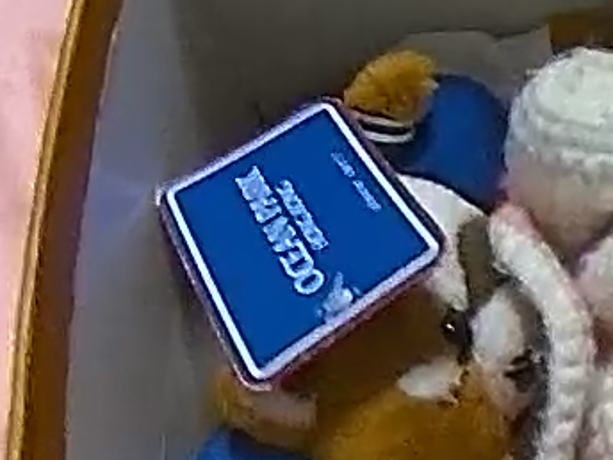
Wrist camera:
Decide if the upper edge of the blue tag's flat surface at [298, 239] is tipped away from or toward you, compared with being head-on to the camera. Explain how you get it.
Normal (right, down, forward): (-0.34, -0.70, -0.63)
Result: Away.
